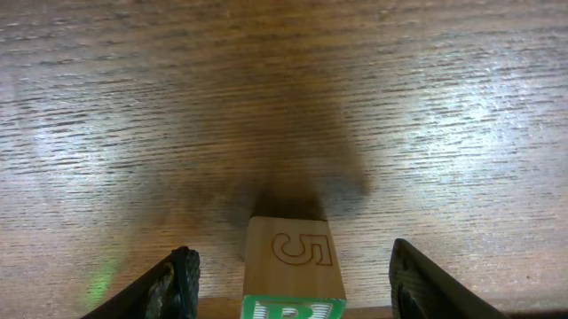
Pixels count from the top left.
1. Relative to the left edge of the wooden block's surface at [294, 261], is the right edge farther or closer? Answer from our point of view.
farther
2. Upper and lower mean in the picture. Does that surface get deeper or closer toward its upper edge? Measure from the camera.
deeper
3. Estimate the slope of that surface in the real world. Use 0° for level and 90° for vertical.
86 degrees
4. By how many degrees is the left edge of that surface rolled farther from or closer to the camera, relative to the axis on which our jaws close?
closer to the camera by 6 degrees
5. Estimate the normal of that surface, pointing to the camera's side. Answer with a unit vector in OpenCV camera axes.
x=0.12, y=-0.79, z=-0.61
